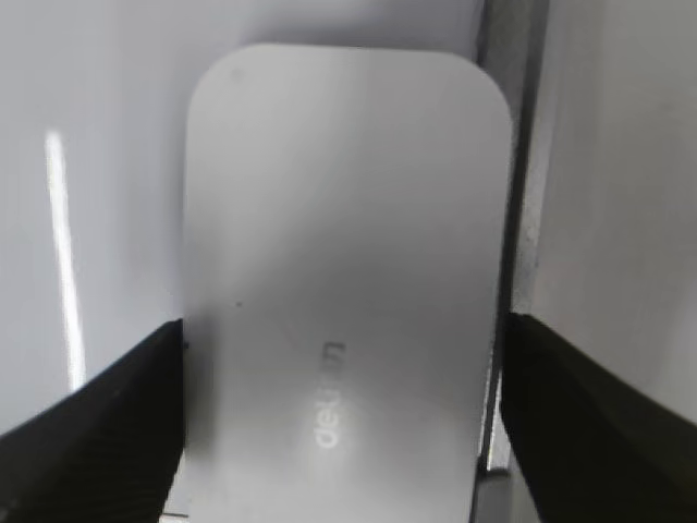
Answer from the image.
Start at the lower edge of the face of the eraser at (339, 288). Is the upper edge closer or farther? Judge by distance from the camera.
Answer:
closer
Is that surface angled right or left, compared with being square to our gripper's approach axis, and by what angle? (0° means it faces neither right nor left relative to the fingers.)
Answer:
5° left
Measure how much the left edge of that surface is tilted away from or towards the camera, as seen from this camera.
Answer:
4° away from the camera
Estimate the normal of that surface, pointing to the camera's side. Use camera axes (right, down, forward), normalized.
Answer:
x=-0.06, y=0.17, z=-0.98
